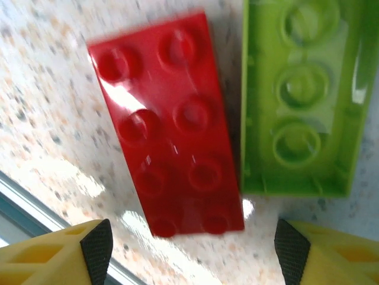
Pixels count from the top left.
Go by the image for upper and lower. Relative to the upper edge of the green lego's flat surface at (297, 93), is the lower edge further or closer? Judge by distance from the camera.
further

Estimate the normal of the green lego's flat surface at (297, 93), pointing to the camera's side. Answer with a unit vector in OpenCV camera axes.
x=-0.12, y=0.35, z=-0.93

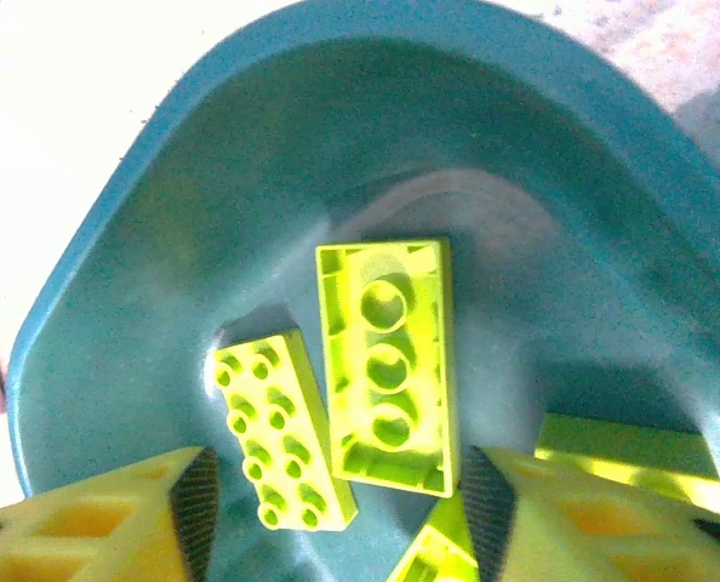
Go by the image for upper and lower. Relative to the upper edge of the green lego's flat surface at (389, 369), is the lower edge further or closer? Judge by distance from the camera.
further

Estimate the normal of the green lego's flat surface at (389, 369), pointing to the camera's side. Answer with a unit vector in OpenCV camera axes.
x=-0.43, y=0.19, z=-0.88

